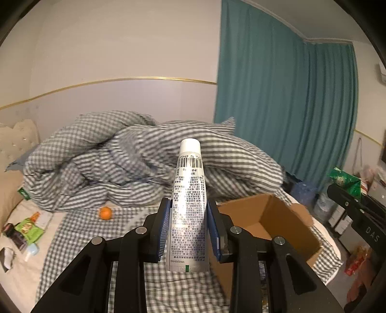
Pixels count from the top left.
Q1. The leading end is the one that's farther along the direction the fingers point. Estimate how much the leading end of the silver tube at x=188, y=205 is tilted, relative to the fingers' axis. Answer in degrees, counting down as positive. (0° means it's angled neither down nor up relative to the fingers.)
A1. -47

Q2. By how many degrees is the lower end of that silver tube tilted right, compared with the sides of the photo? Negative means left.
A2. 0

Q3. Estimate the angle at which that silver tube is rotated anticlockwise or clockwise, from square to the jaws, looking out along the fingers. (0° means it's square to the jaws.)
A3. Clockwise by 1 deg.

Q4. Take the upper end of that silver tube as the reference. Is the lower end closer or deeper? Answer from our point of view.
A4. Closer.

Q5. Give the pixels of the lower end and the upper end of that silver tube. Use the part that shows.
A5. x=188, y=272 and x=189, y=138

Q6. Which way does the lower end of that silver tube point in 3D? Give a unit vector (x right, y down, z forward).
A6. x=0.01, y=0.86, z=-0.51

